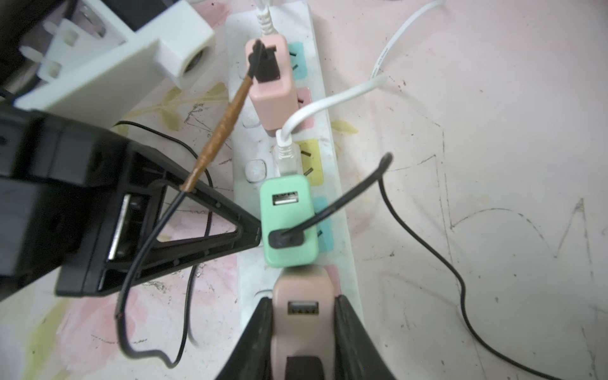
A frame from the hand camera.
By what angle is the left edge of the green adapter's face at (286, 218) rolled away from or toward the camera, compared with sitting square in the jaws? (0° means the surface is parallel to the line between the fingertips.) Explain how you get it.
Normal (right, down, forward): [-0.05, -0.26, -0.96]
Line between the fingertips: [1.00, 0.01, 0.01]
Result: 3° away.

